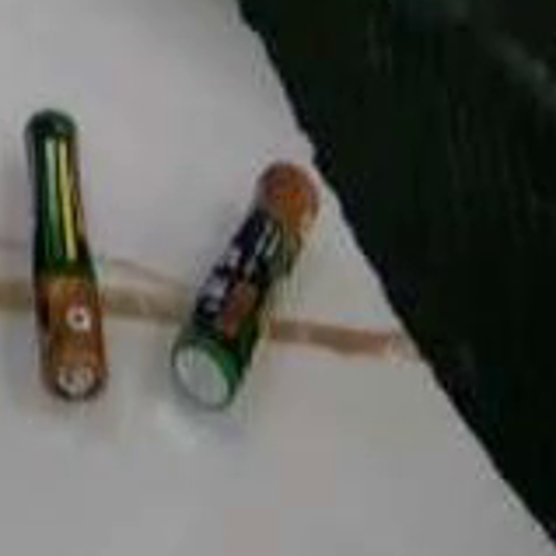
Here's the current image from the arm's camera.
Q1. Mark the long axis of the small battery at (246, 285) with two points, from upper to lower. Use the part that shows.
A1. (304, 172) and (189, 396)

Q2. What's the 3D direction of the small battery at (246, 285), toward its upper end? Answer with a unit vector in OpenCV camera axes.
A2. x=0.37, y=-0.60, z=0.71

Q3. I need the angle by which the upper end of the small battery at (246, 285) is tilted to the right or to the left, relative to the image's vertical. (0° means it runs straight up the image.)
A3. 27° right

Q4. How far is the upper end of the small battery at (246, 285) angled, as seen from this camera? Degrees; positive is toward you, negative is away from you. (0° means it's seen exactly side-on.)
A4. -45

